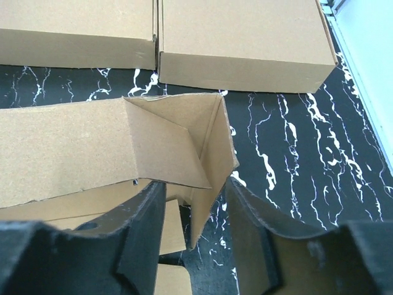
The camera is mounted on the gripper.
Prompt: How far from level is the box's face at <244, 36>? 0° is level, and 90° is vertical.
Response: 1°

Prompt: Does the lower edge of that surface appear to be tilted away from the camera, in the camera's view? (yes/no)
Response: no

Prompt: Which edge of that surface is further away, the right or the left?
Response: the right edge

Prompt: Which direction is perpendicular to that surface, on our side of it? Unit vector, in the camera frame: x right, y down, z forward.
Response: [0.17, -0.34, -0.92]

